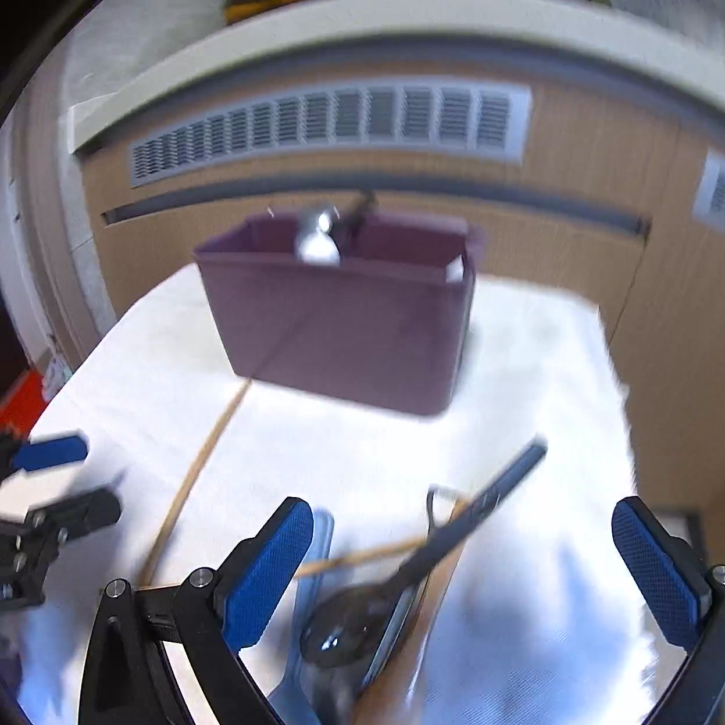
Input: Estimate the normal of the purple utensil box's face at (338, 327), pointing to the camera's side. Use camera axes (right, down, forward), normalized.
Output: x=-0.36, y=0.64, z=-0.69
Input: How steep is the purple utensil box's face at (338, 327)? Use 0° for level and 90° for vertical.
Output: 89°.
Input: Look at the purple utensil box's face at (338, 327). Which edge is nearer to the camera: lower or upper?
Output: The upper edge.
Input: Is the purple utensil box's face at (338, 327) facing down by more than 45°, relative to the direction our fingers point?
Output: No.
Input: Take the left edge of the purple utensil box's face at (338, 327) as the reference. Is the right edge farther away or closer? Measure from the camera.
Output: Closer.
